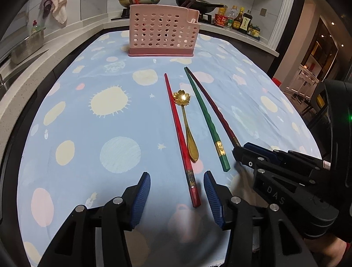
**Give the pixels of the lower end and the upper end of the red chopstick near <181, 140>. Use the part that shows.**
<197, 207> and <165, 73>

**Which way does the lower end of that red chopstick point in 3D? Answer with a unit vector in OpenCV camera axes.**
(0.18, 0.81, -0.57)

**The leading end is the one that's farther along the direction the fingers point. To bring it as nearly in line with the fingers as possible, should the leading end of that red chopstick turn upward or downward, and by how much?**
Turn it 42° down

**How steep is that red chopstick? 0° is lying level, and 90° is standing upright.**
1°

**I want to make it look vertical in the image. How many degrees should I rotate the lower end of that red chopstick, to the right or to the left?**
Turn it 14° left

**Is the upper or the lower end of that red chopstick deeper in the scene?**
Upper

